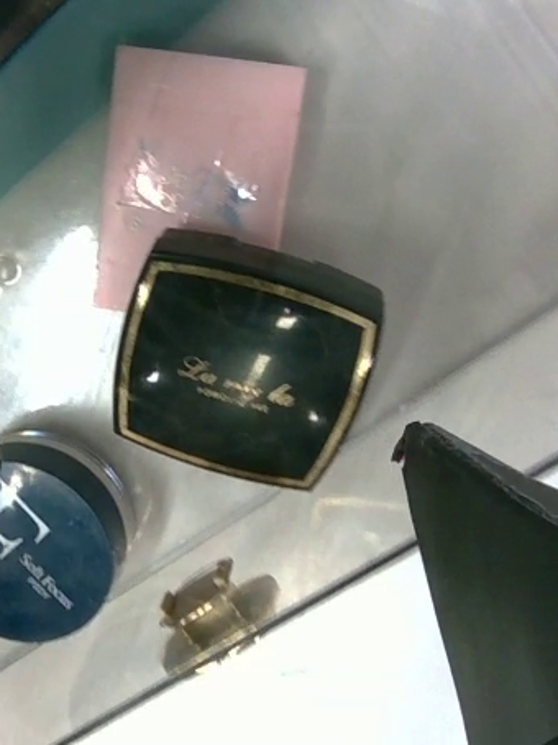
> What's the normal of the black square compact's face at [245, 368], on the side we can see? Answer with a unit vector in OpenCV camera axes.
[-0.10, 0.48, -0.87]
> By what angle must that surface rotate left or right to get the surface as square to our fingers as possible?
turn it 12° right
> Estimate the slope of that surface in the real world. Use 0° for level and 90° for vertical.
14°
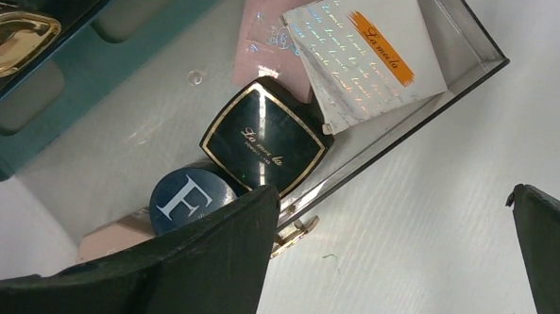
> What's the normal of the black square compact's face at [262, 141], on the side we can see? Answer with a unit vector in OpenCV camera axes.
[-0.32, 0.33, -0.89]
